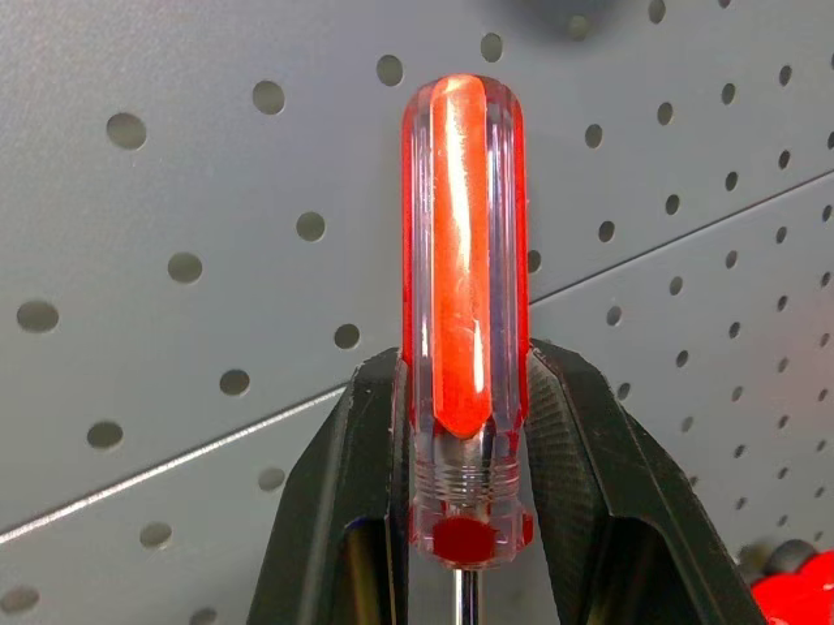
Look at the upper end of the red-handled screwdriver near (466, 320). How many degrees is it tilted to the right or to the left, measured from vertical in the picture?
0°
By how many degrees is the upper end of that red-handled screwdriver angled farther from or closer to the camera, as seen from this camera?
5° farther from the camera
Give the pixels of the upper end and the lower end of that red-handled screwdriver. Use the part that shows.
(465, 74) and (465, 569)
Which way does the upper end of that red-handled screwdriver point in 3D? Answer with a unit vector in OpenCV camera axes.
[0.01, -1.00, 0.08]
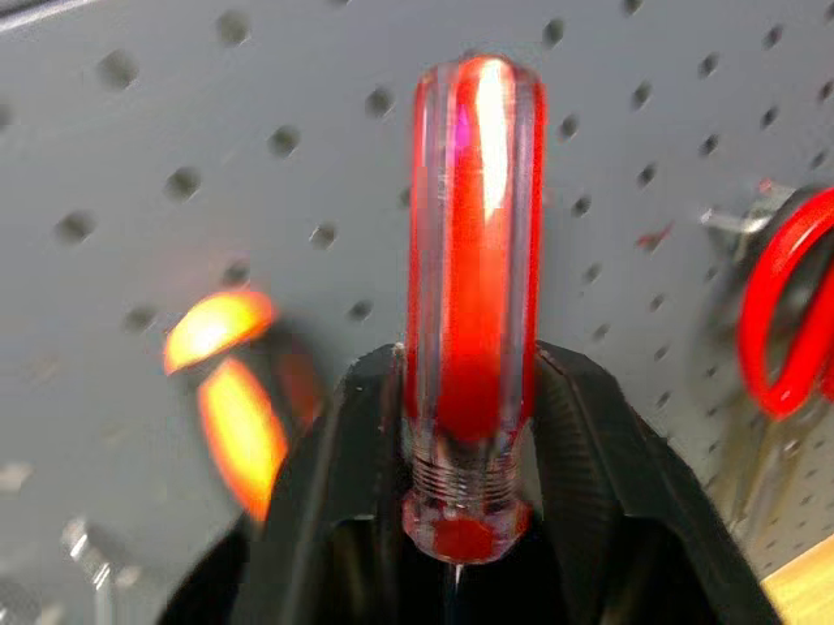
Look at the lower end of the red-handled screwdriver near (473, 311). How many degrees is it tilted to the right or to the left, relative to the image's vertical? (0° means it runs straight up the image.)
2° to the left
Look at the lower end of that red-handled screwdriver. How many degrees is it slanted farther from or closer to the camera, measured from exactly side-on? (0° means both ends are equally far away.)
6° farther from the camera
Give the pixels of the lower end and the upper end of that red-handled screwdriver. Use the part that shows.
(463, 564) and (482, 55)
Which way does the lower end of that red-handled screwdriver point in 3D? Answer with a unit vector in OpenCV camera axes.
[-0.03, 1.00, 0.09]
